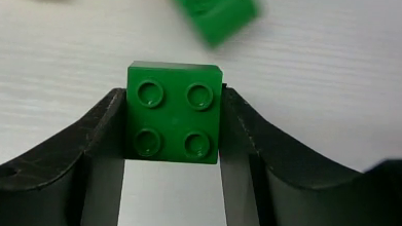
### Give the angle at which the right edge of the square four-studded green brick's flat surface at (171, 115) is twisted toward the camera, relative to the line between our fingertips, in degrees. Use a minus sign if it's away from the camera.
-2

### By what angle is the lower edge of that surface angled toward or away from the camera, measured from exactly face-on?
Away by 12 degrees

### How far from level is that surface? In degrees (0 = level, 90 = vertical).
1 degree

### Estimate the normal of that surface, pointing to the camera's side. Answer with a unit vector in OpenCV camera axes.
[0.10, 0.20, -0.98]

